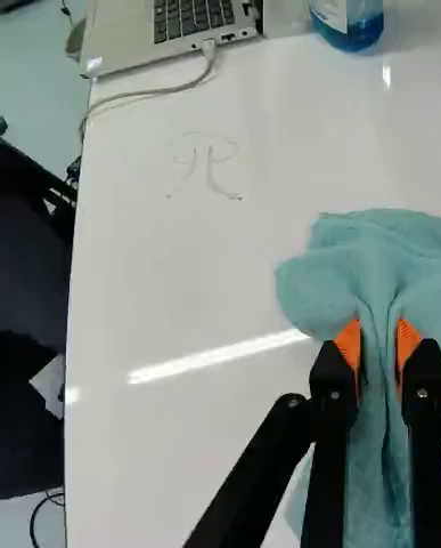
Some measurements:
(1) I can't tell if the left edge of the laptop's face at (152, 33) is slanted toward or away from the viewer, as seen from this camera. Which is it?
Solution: away
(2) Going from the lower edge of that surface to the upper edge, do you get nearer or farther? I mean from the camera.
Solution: farther
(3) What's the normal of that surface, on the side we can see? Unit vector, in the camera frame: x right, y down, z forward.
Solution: x=-0.48, y=-0.32, z=-0.82
